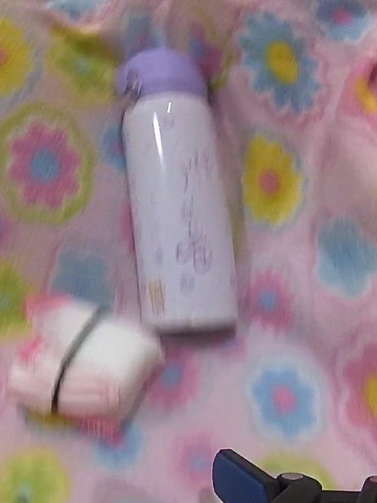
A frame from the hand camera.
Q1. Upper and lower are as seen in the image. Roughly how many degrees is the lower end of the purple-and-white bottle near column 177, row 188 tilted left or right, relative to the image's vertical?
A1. 8° right.

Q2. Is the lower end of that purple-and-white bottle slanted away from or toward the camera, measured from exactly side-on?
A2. Toward.

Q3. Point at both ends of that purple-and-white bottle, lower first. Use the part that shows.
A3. column 193, row 331 and column 153, row 49

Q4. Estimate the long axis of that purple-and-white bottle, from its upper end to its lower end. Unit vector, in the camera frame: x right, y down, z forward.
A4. [0.10, 0.98, -0.16]

